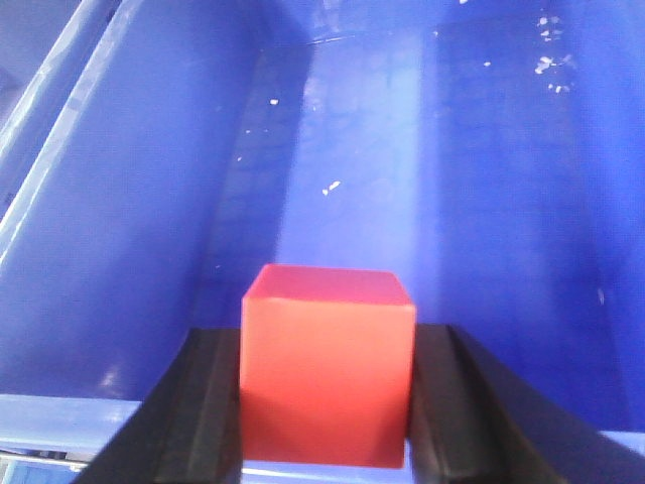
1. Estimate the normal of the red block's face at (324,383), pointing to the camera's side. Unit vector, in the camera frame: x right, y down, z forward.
[0.04, 0.27, -0.96]
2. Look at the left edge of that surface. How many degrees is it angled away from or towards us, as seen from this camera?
Towards us by 3 degrees
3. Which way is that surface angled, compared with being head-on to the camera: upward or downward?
Downward
